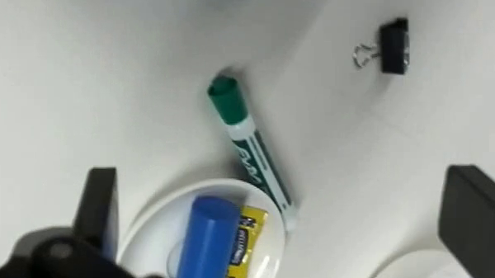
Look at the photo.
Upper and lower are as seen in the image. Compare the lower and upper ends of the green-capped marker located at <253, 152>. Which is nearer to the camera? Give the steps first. Ends: lower <295, 228>; upper <213, 79>
Axis, upper to lower (right, down, forward): (0.38, 0.71, 0.60)
Result: The upper end
